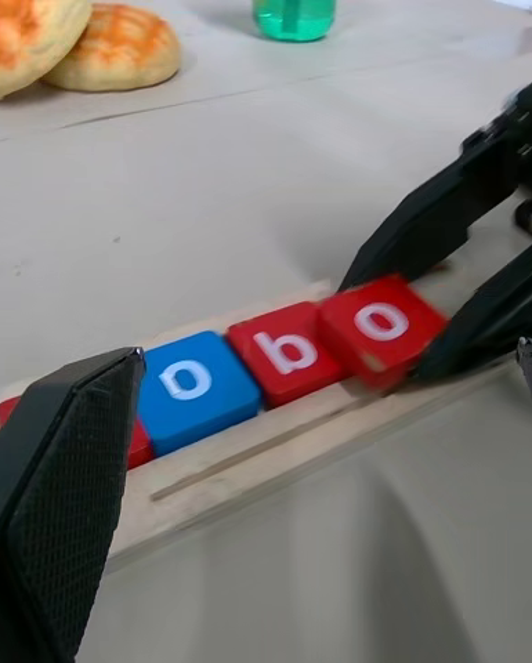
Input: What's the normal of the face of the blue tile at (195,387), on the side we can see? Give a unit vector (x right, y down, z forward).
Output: [0.05, -0.74, -0.67]
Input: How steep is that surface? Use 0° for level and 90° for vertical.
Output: 1 degree
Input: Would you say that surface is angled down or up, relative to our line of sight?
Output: up
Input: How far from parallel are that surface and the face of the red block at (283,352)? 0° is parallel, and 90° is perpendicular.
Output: 4 degrees
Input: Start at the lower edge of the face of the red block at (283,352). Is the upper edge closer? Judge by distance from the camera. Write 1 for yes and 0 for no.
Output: 0
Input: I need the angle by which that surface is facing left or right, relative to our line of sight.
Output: 5 degrees right
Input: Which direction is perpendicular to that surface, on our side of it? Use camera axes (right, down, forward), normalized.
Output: [0.04, -0.70, -0.72]
